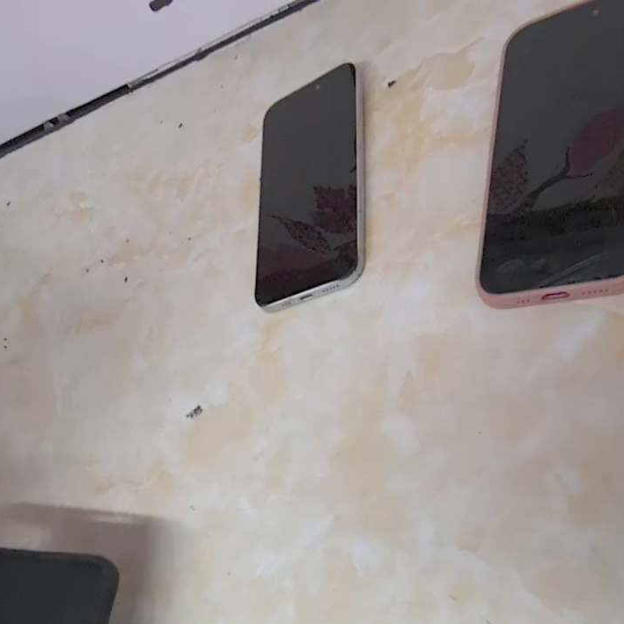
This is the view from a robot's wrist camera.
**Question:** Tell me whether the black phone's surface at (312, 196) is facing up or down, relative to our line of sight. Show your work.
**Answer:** Normal (right, down, forward): (-0.52, -0.48, -0.71)
Result: Up

